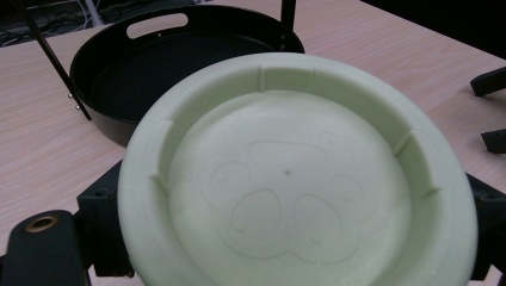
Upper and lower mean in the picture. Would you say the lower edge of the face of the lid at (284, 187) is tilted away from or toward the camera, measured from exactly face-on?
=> Toward
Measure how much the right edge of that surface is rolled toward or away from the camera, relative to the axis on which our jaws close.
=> 1 degree away
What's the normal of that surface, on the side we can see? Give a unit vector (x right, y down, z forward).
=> (0.02, -0.54, -0.84)
